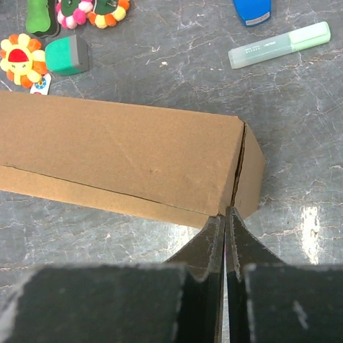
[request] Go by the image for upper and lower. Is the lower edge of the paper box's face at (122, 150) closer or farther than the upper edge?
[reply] Closer
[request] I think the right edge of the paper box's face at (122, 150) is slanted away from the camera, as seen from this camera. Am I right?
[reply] Nope
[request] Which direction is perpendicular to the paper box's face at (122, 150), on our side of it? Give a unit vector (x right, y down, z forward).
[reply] [-0.26, -0.52, -0.82]
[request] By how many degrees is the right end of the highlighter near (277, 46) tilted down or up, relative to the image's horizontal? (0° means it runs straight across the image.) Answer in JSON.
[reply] {"direction": "up", "degrees": 17}
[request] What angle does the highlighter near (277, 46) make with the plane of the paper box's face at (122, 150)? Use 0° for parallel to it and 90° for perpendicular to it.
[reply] 11 degrees
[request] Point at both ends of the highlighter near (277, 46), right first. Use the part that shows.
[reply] (330, 30) and (229, 61)
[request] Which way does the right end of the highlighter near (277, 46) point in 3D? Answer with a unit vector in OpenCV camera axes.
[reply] [0.90, -0.22, -0.38]
